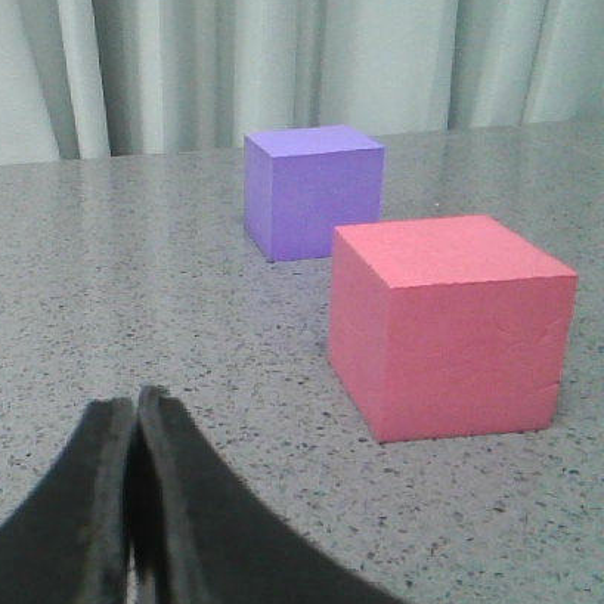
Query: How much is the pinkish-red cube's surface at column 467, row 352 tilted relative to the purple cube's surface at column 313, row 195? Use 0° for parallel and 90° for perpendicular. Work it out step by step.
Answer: Normal (right, down, forward): x=0.23, y=0.42, z=-0.88
Other normal: x=0.29, y=0.43, z=-0.85
Result: 3°
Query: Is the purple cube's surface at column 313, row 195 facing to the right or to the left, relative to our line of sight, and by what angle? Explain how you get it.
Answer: Normal (right, down, forward): x=0.29, y=0.43, z=-0.85
Result: 19° right
